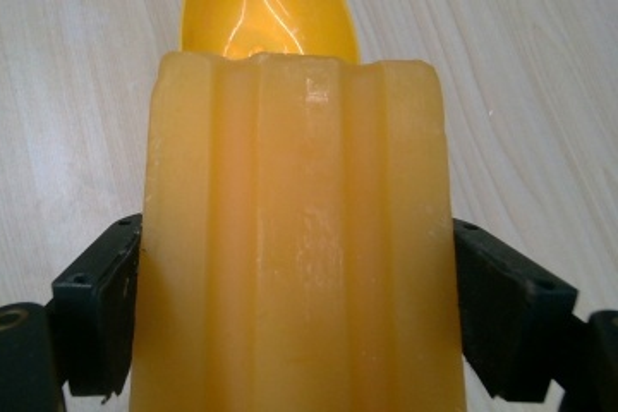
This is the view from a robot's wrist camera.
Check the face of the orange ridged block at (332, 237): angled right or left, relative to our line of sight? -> Right.
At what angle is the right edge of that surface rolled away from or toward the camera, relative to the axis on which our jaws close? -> 0 degrees.
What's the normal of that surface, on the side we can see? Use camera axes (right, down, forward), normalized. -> (0.16, -0.14, -0.98)
